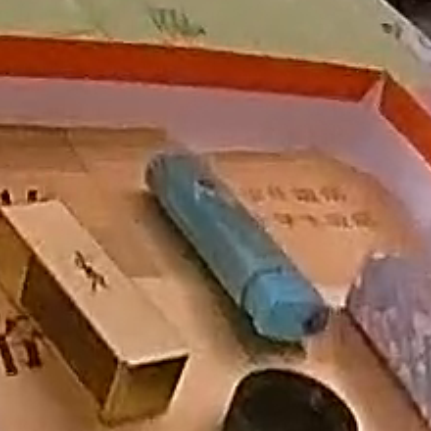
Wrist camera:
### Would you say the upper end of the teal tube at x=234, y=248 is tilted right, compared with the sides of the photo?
nope

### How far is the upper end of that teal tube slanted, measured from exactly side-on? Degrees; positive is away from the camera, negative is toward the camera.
48

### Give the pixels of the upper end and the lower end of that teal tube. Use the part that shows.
x=158, y=153 and x=307, y=344

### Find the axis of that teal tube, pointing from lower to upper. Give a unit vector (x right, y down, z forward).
x=-0.41, y=-0.52, z=0.75

